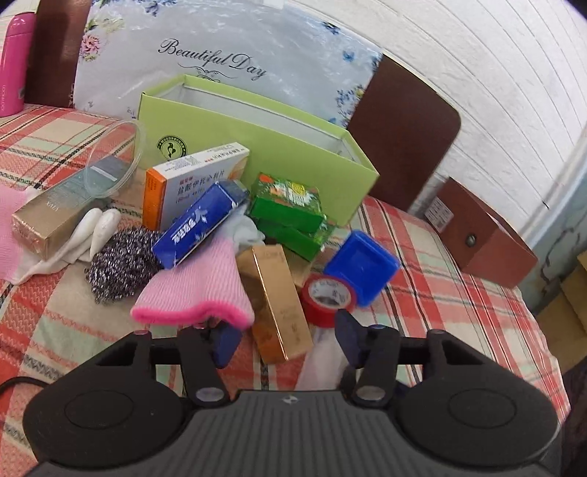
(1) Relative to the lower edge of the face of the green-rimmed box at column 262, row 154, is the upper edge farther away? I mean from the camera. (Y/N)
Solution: N
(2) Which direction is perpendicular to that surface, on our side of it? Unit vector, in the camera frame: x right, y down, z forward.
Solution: (0.06, 0.66, -0.75)
